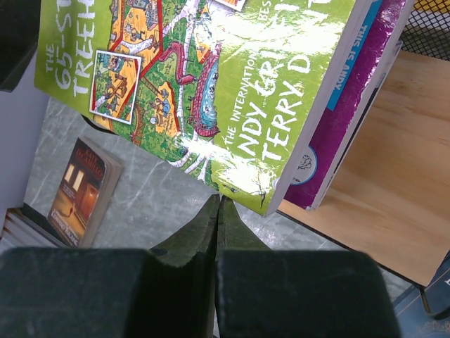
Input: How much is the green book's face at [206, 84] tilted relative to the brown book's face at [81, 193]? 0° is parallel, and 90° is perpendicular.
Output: 9°
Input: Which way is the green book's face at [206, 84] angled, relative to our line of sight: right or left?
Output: left
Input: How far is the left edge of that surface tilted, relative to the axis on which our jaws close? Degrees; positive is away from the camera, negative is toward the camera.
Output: 28
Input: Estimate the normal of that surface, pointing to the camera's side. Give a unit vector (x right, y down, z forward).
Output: [-0.50, 0.10, -0.86]
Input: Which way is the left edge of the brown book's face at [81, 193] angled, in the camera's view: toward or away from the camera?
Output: away from the camera
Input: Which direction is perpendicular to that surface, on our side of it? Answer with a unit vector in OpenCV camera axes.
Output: [-0.52, -0.06, -0.85]
